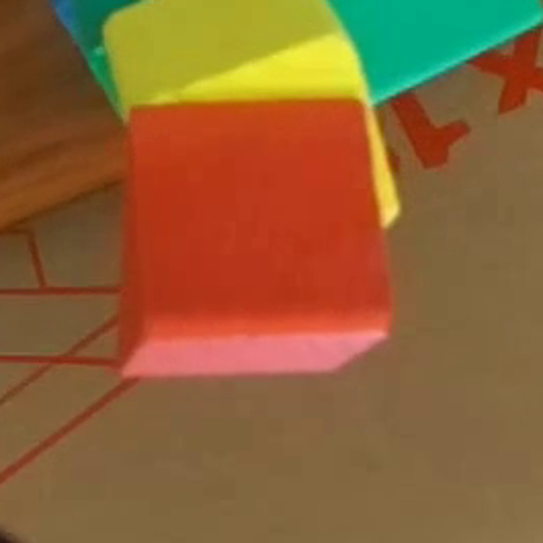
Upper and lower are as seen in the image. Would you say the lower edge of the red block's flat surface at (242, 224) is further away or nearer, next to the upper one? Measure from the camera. Nearer.
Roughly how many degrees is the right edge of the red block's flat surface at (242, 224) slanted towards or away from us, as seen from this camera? Towards by 1 degree.
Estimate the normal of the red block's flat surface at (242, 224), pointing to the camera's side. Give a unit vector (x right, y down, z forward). x=0.00, y=-0.50, z=-0.87
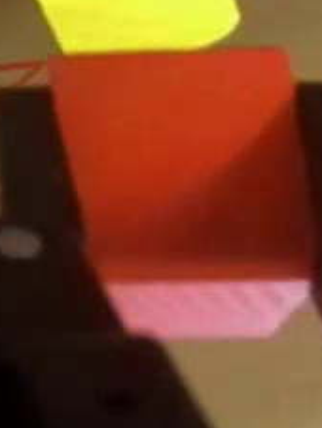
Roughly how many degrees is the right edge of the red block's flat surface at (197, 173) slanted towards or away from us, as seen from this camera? Away by 11 degrees.
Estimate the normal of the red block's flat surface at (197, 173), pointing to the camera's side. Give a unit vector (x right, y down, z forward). x=0.15, y=-0.38, z=-0.91
